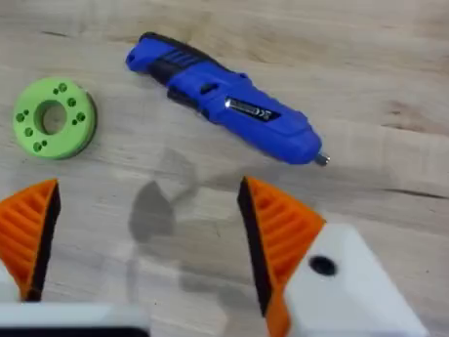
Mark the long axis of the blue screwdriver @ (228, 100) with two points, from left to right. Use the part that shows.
(137, 39) and (325, 166)
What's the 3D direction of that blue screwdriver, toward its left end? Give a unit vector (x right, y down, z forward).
x=-0.80, y=-0.60, z=0.04
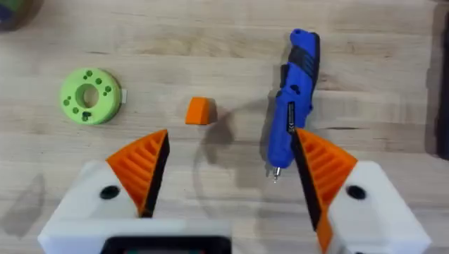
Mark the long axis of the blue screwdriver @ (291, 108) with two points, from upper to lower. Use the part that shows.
(312, 31) and (271, 180)
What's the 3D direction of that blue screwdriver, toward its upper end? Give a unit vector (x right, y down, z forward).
x=0.27, y=-0.96, z=0.03
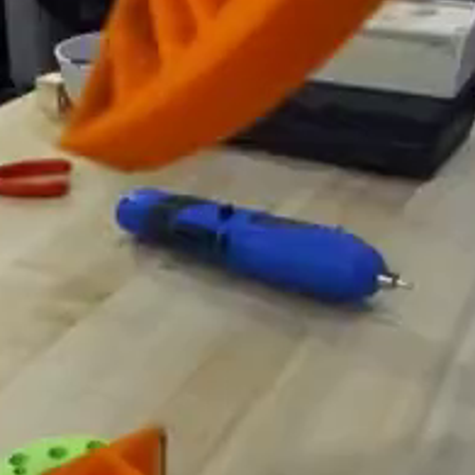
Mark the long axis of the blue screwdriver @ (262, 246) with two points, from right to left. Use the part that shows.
(409, 288) and (118, 205)
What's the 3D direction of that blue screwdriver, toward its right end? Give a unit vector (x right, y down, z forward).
x=0.83, y=0.24, z=-0.50
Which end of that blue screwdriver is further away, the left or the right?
The left end.
